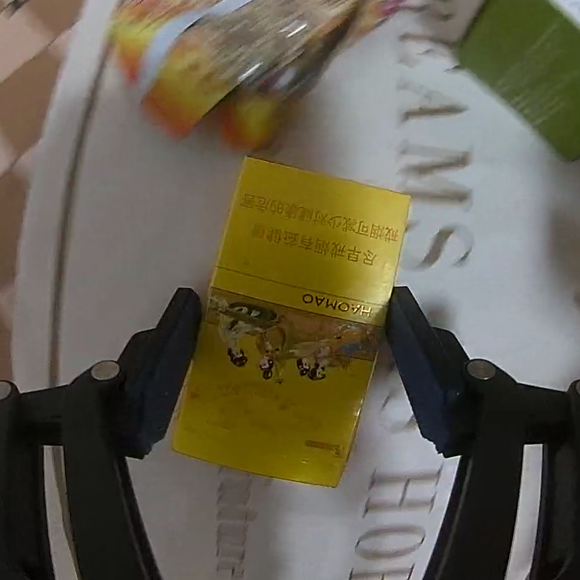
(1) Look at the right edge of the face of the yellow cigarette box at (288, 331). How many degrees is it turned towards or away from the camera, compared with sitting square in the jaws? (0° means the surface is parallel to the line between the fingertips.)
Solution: Towards by 2°
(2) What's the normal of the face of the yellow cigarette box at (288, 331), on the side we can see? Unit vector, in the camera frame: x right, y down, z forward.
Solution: x=-0.02, y=0.06, z=-1.00
